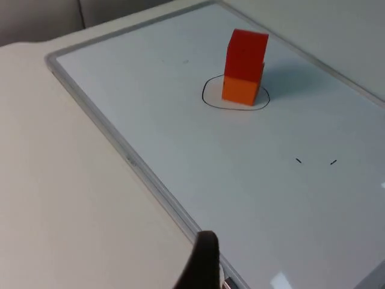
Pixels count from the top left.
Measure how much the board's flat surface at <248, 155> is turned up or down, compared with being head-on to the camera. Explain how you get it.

Normal (right, down, forward): [0.03, -0.68, -0.73]
Result: 42 deg up

